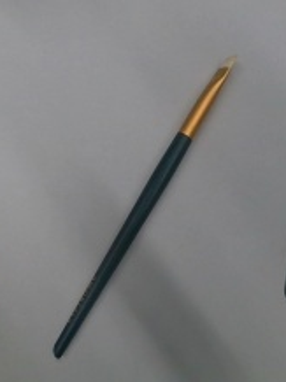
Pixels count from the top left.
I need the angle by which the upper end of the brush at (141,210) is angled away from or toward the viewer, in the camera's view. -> 5° away.
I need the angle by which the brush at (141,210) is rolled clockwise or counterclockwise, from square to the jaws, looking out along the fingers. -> 32° CW.
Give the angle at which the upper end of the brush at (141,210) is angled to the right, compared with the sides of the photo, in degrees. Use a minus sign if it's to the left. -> 30
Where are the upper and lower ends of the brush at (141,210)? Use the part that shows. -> (230,57) and (55,356)
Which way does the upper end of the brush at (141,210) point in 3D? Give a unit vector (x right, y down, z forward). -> (0.50, -0.86, 0.12)
